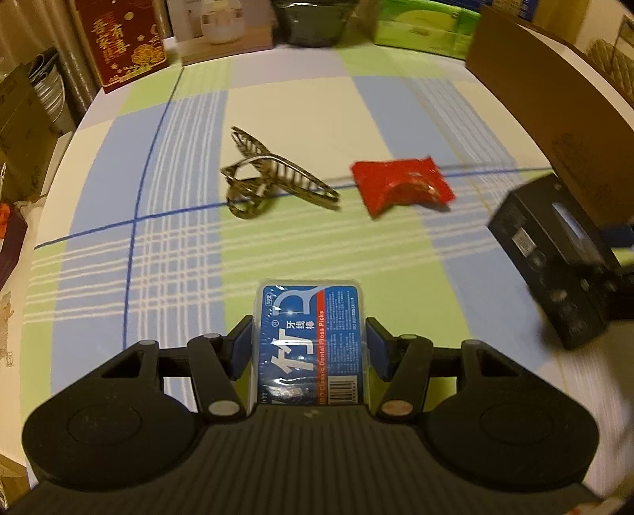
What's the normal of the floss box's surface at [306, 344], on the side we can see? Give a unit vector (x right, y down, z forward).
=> (0.01, -0.48, -0.88)
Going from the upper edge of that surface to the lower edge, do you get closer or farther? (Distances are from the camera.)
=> closer
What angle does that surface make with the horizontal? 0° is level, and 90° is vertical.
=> 2°
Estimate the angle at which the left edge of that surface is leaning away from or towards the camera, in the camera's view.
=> 1° away from the camera
